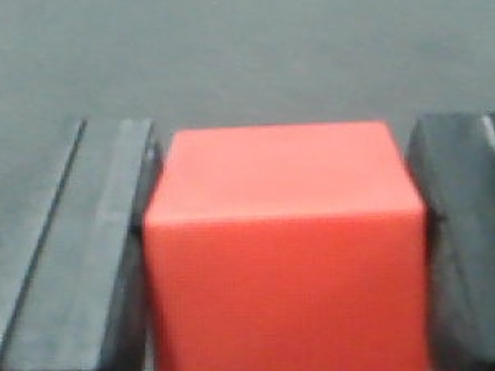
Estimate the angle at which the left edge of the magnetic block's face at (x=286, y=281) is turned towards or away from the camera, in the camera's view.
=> Away by 1°
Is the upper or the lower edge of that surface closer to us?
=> Upper
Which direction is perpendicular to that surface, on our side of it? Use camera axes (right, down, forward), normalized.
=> (-0.06, 0.42, -0.91)
